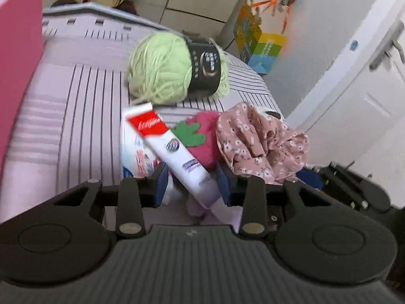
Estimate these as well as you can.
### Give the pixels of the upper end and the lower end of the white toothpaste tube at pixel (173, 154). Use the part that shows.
(134, 103) and (215, 203)

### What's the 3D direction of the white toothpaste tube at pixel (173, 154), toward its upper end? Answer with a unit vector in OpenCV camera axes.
x=-0.63, y=-0.69, z=0.37

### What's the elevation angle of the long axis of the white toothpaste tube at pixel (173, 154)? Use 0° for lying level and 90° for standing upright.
11 deg

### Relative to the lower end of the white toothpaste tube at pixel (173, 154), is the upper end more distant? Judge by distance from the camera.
yes

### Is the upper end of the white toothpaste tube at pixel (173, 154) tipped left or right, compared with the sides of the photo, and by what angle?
39 deg left

